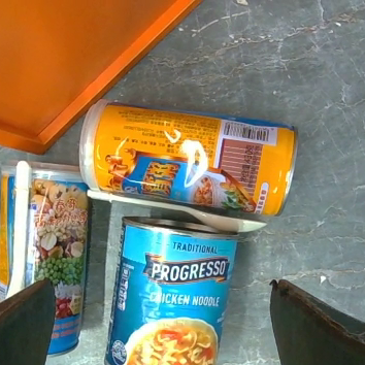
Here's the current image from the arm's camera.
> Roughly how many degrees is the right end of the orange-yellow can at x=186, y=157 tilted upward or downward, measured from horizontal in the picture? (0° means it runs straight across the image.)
8° downward.
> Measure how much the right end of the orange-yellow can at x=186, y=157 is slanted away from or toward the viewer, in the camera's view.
7° toward the viewer.
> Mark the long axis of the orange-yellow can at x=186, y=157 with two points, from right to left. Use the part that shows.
x=292, y=172 and x=80, y=143
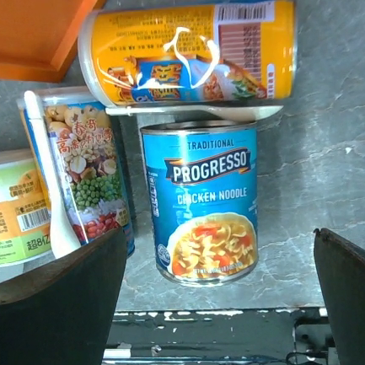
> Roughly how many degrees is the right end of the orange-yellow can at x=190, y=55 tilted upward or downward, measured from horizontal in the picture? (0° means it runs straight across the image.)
2° upward.
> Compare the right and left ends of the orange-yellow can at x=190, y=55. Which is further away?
The left end.
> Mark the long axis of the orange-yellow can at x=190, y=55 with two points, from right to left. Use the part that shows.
x=295, y=52 and x=80, y=59
